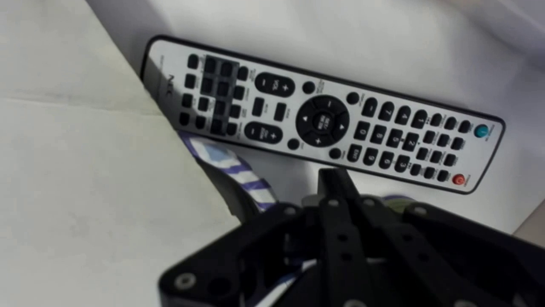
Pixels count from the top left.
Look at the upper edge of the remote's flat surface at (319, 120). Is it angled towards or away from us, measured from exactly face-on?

Towards.

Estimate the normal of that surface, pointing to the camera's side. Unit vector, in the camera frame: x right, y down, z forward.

[0.05, 0.31, -0.95]

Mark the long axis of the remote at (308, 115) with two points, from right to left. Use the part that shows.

(491, 165) and (141, 70)

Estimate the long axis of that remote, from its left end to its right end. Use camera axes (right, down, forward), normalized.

[0.96, 0.24, 0.13]

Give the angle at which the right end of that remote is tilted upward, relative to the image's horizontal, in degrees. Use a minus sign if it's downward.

-15

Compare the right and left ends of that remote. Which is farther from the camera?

Right.

